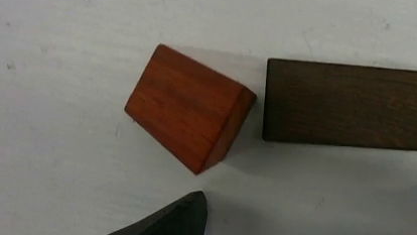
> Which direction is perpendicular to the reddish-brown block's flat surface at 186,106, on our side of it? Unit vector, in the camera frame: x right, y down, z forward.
(-0.73, -0.34, -0.59)
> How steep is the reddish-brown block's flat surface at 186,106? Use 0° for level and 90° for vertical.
44 degrees.
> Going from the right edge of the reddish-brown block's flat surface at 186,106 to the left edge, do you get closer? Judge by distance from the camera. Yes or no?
No.
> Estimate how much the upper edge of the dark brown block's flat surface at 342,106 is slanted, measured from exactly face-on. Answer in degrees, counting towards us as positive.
-3
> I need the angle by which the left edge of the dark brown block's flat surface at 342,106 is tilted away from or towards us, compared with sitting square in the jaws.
5 degrees towards.
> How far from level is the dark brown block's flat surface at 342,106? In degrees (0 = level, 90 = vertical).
2 degrees.
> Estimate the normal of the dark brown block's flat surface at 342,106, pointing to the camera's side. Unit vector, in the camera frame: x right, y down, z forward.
(-0.21, -0.01, -0.98)
